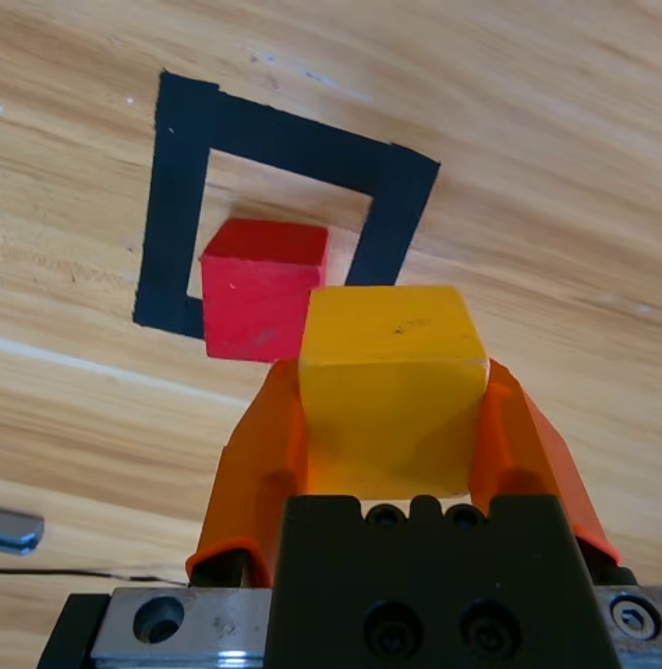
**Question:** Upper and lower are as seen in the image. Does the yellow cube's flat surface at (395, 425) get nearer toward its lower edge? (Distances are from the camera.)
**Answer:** no

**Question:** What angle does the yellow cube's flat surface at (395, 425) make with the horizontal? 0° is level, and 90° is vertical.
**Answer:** 1 degree

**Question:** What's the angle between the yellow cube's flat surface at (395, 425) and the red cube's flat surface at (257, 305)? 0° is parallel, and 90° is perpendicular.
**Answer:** 0 degrees

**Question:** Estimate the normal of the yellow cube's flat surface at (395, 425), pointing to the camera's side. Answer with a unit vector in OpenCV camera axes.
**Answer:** [-0.04, 0.49, -0.87]

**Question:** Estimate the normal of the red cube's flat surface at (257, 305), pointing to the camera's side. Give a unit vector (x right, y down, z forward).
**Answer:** [-0.04, 0.49, -0.87]

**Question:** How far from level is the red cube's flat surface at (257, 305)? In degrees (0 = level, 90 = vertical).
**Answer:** 1 degree

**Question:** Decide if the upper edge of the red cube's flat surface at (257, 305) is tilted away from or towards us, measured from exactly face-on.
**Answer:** towards

